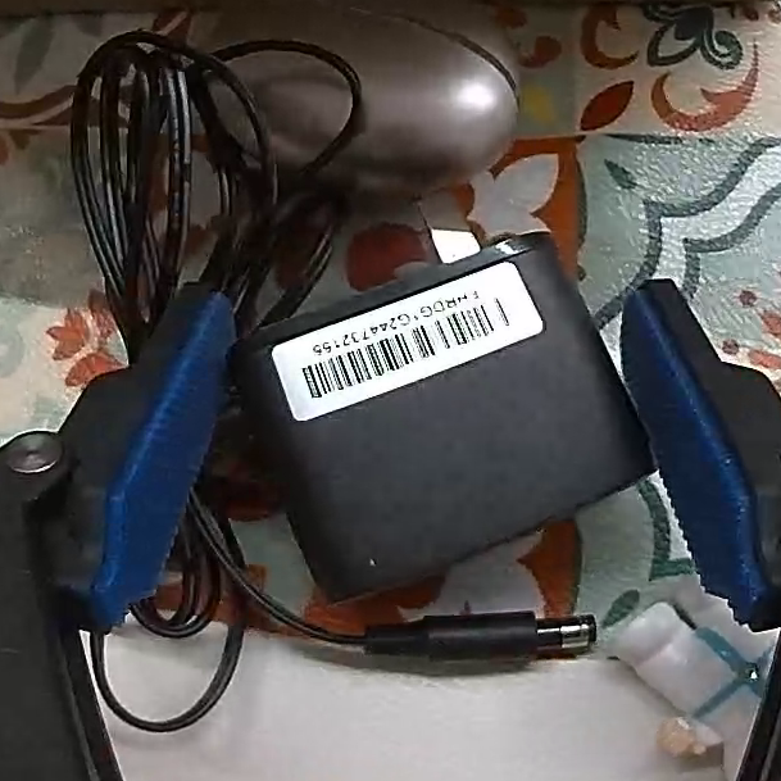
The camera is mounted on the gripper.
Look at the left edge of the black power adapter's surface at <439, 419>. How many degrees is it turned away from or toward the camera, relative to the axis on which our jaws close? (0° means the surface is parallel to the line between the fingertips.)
2° toward
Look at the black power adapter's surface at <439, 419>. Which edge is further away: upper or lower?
Upper
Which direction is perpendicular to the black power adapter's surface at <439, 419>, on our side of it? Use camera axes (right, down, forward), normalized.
x=0.00, y=-0.19, z=-0.98
